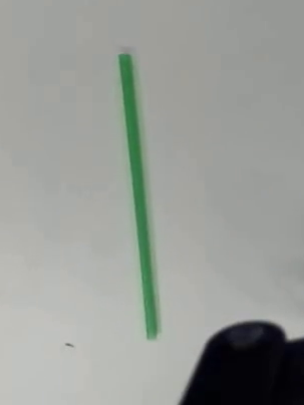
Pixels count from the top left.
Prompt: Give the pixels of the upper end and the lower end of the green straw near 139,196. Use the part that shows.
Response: 125,53 and 153,339

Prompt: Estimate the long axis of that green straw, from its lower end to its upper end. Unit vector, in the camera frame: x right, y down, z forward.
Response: (-0.09, -0.92, -0.37)

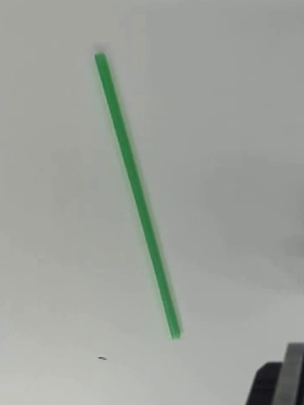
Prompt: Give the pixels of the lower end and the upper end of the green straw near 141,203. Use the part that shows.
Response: 178,338 and 99,52

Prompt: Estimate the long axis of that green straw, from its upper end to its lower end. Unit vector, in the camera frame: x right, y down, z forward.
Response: (0.22, 0.94, 0.25)

